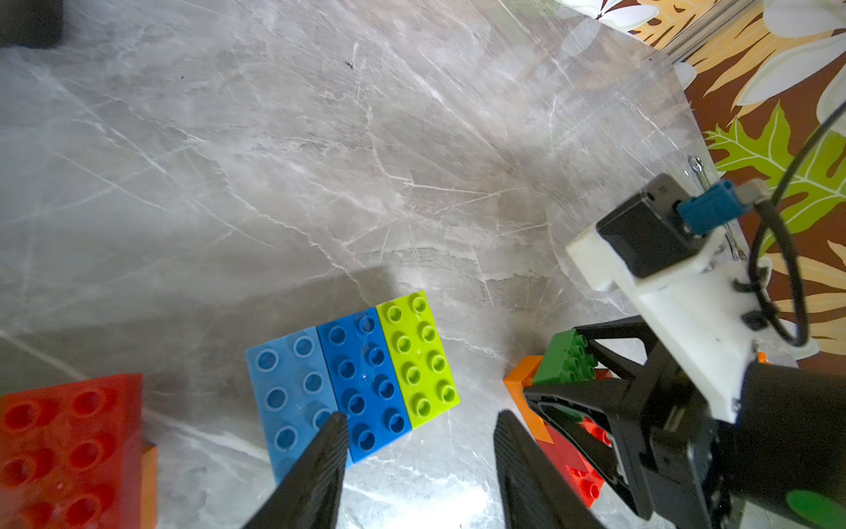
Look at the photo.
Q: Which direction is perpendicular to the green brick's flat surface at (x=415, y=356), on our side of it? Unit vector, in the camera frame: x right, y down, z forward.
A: (0.43, -0.27, -0.86)
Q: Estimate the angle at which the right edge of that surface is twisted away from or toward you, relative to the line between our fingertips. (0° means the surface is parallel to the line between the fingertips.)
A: 25° away
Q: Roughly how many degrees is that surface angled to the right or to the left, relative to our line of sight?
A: 24° right
